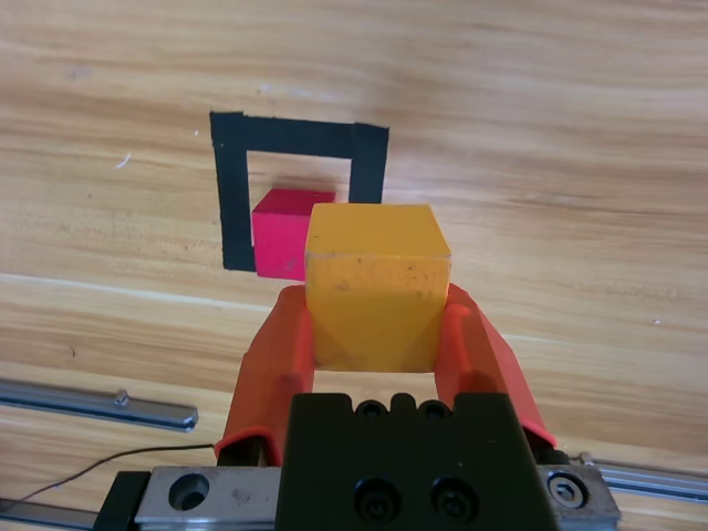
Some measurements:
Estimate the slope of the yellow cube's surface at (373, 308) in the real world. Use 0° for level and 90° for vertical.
7 degrees
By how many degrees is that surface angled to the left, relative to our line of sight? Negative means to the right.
-2
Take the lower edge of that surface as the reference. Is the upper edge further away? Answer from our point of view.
No
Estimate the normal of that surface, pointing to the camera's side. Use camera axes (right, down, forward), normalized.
[0.00, 0.44, -0.90]
